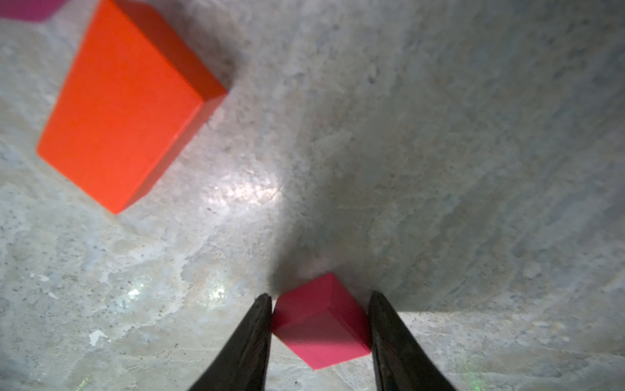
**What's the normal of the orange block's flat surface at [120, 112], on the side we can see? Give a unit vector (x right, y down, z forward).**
(-0.11, 0.45, -0.89)

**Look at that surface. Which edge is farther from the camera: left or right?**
left

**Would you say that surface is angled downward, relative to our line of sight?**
yes

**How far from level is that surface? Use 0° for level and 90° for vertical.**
1°

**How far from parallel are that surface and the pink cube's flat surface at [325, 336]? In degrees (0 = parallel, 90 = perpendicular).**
2°

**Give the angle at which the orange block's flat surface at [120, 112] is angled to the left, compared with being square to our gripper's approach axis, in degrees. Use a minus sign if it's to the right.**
4

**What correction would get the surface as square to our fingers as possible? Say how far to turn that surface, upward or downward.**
0°

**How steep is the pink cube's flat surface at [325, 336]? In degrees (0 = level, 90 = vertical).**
2°

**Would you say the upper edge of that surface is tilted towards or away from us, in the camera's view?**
towards

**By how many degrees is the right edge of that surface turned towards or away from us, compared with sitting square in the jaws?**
towards by 5°

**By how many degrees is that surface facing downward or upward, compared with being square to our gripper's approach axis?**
down by 2°

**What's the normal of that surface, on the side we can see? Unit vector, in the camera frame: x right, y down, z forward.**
(-0.11, 0.48, -0.87)

